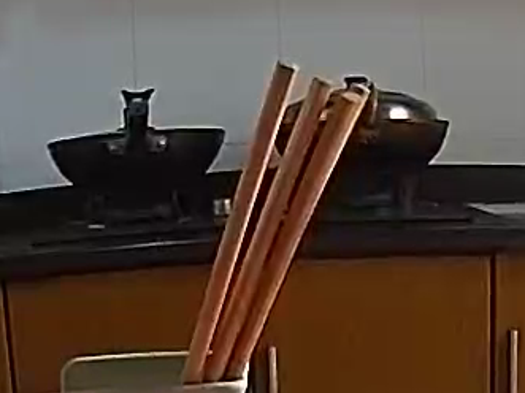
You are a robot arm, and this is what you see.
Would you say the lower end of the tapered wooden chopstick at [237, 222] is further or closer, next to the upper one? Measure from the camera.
further
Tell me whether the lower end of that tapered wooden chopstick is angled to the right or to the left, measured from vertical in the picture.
left
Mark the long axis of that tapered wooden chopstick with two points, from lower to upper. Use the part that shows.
[189, 383] and [288, 62]
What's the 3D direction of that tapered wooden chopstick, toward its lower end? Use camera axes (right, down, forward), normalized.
[-0.27, 0.89, 0.37]
